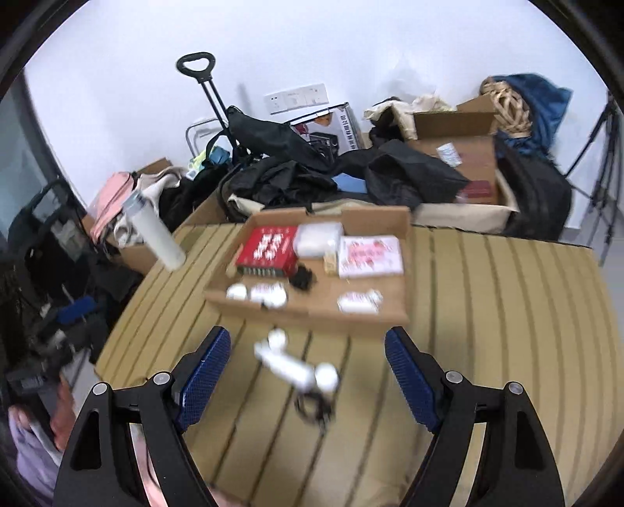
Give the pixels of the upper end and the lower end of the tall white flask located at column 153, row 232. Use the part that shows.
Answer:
column 128, row 196 and column 181, row 266
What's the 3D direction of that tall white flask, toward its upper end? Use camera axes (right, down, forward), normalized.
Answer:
[-0.22, -0.68, -0.70]
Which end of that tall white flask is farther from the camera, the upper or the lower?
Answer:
Lower.
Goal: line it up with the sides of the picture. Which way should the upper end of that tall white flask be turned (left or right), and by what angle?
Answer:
Turn it 37° right.
